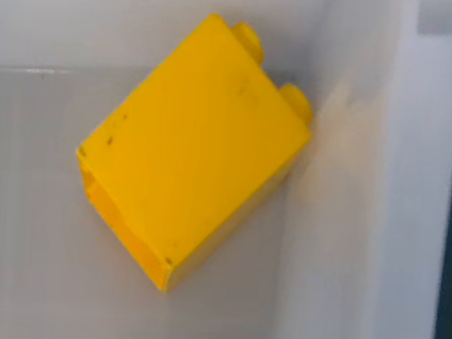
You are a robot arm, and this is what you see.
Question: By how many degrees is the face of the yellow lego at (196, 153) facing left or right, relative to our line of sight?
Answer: 4° right

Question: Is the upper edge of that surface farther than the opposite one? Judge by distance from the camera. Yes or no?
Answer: yes

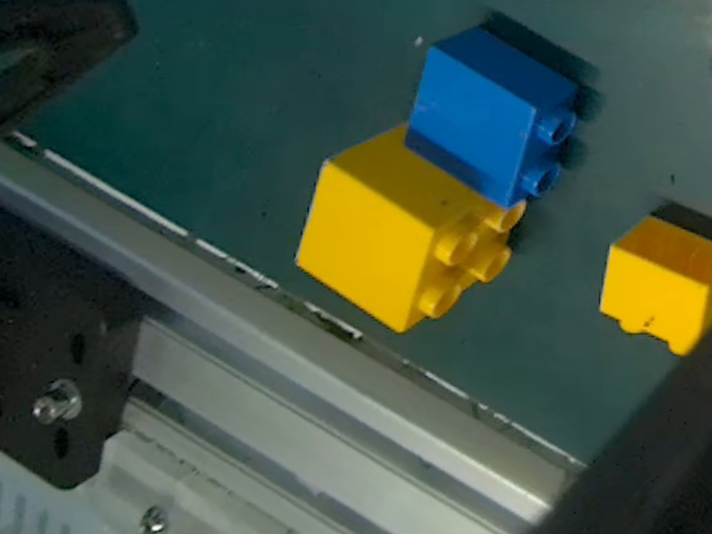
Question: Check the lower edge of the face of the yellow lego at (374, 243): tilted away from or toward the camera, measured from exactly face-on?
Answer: away

